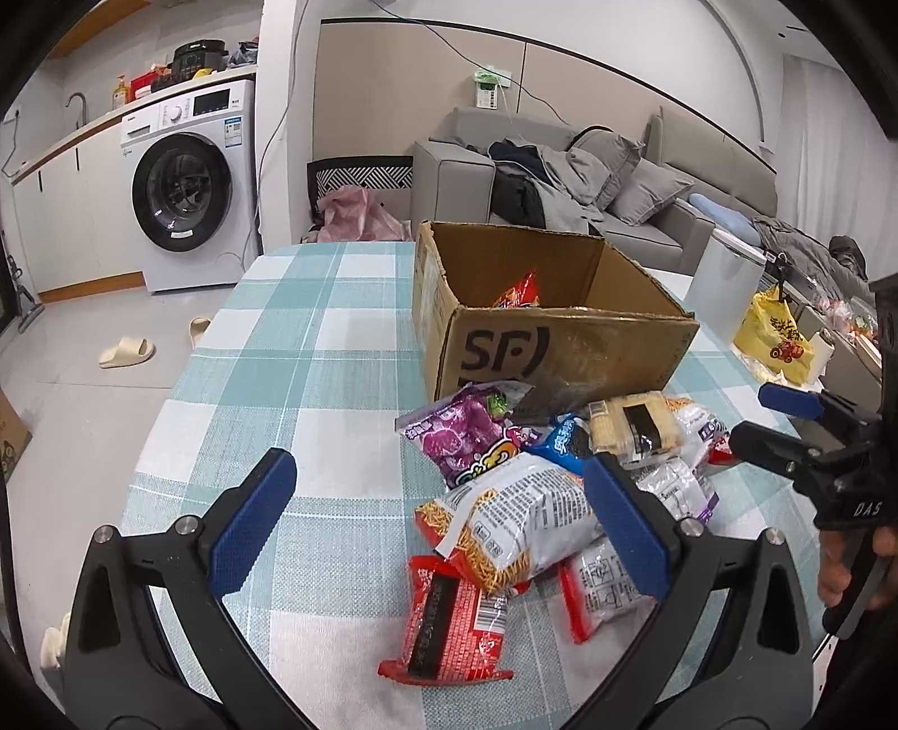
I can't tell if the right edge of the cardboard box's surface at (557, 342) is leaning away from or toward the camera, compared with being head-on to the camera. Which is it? away from the camera
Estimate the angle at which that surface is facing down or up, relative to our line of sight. 39 deg down
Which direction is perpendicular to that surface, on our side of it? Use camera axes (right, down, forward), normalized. (0.13, 0.64, -0.76)
